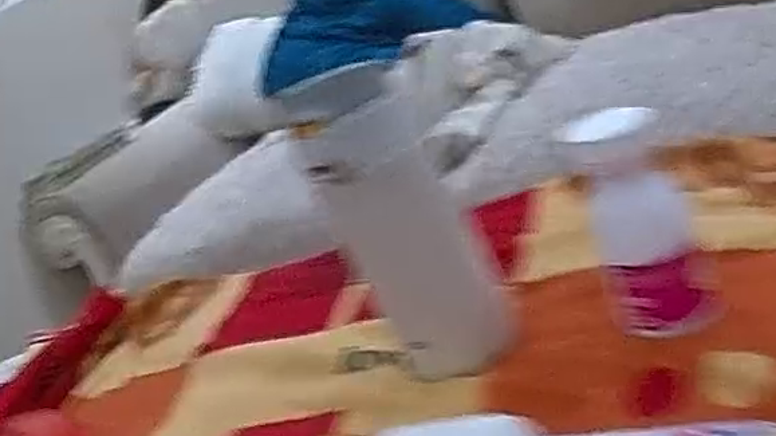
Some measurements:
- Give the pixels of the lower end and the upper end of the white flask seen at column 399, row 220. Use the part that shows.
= column 477, row 370 and column 320, row 72
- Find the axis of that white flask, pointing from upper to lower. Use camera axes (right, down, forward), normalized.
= [0.44, 0.84, 0.30]
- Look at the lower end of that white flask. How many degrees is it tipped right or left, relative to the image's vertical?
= 28 degrees right
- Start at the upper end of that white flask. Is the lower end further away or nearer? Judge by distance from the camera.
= Further away
